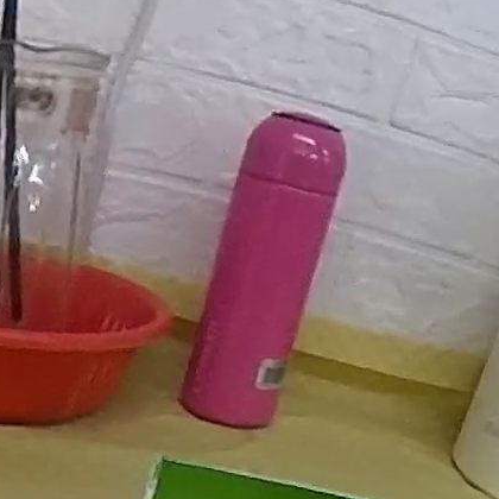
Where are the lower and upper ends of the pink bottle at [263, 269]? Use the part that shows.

[221, 424] and [309, 116]

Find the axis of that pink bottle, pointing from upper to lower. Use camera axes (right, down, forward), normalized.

[-0.25, 0.96, 0.15]

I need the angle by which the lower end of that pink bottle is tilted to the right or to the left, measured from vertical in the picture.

16 degrees left

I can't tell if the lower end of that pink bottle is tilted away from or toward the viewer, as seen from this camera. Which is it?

Away

